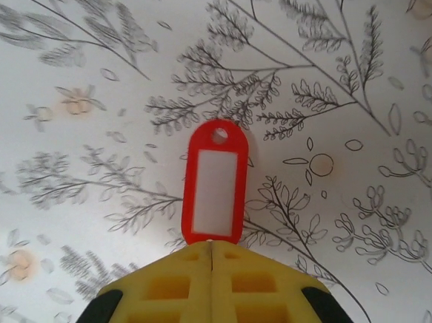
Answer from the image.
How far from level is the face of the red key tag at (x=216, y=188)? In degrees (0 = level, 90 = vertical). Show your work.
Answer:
Normal (right, down, forward): x=0.00, y=0.09, z=-1.00
Up: x=-0.02, y=0.22, z=-0.98
Result: 8 deg.
